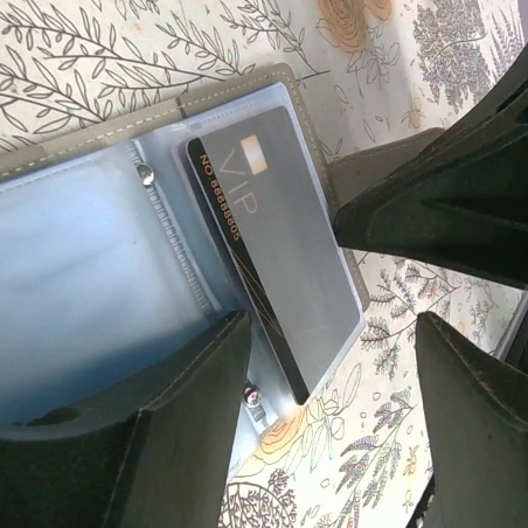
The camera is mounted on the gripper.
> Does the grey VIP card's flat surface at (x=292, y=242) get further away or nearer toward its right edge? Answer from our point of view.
further away
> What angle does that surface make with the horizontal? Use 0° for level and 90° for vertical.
5 deg
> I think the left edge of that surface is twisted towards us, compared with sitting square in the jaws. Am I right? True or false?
true
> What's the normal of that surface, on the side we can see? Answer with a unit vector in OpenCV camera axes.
(0.78, -0.10, -0.62)
